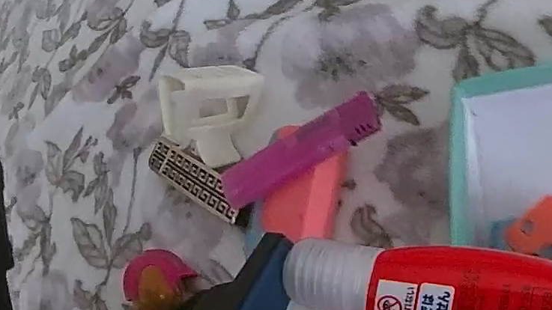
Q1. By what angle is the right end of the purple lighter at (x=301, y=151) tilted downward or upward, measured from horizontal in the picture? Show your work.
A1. Ends: right (x=378, y=107); left (x=225, y=195)
Result: upward by 30°

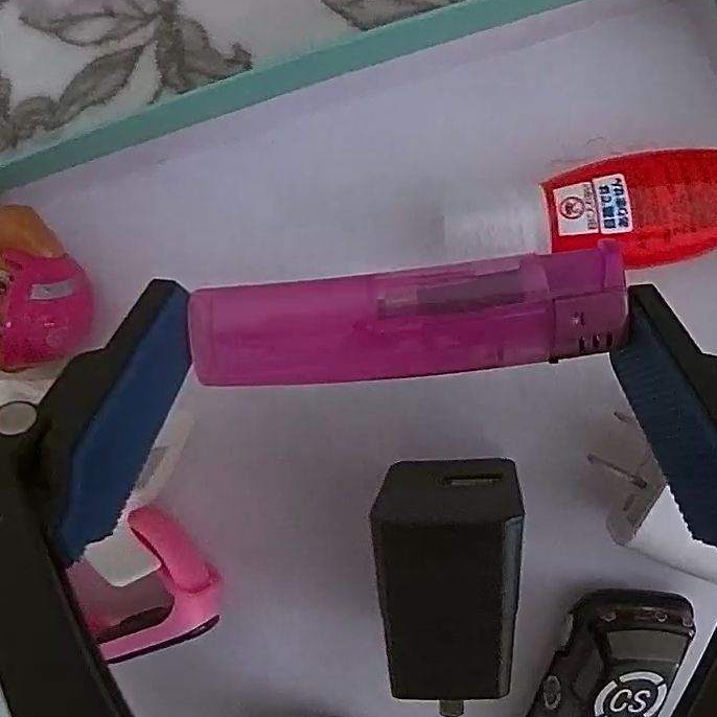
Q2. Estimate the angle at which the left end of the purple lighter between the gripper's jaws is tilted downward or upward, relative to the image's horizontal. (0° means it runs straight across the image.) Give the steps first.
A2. Ends: left (x=188, y=340); right (x=628, y=293)
Result: downward by 6°

